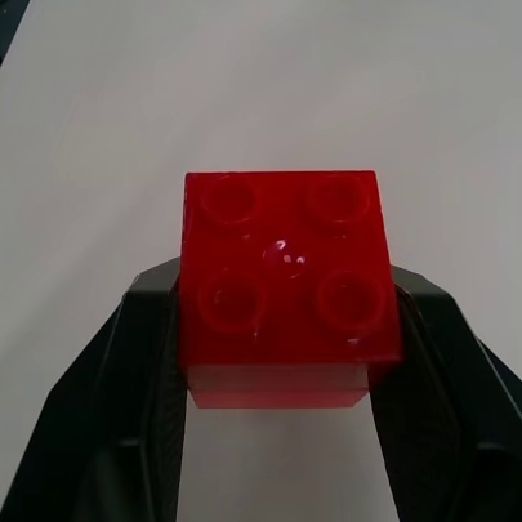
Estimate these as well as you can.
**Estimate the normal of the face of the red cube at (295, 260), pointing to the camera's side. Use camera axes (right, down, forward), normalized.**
(-0.02, -0.36, -0.93)

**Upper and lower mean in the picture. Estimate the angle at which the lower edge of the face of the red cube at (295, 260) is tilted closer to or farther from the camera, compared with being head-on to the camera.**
Closer to the camera by 21°.

